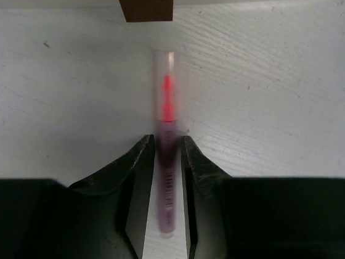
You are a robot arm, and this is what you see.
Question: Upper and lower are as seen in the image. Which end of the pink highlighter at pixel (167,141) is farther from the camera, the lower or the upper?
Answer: Lower.

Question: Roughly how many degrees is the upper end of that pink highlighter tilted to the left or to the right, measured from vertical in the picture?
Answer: Left by 1 degree.

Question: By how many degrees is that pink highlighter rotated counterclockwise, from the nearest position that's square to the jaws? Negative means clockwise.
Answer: 0

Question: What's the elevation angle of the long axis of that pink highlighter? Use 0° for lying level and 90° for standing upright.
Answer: 1 degree.

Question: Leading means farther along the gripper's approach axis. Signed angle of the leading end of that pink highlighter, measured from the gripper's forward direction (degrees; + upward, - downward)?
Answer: 51

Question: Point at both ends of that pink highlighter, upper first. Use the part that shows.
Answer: (166,52) and (168,237)

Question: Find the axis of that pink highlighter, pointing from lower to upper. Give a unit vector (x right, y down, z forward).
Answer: [0.00, -0.96, -0.27]

